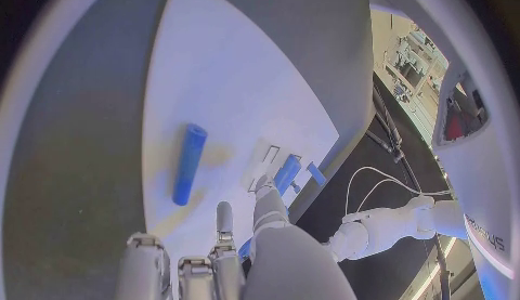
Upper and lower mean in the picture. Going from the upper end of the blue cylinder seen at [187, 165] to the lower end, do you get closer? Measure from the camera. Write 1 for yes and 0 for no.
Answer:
0
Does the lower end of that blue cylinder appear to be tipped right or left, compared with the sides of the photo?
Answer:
left
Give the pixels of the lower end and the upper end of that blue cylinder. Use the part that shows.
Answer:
[179, 205] and [199, 126]
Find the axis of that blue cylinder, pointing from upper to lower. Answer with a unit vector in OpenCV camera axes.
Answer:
x=-0.52, y=0.83, z=0.22
